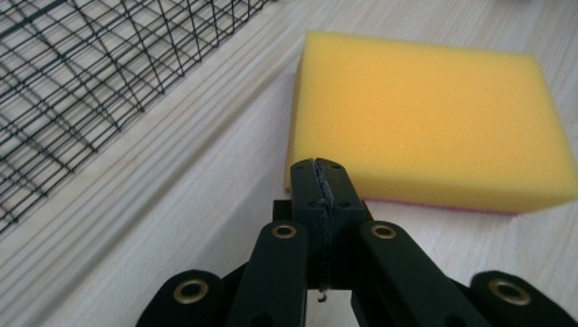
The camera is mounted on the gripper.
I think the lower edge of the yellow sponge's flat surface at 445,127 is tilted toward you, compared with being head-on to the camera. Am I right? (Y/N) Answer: Y
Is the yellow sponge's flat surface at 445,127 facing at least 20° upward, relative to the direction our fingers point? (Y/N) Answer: Y
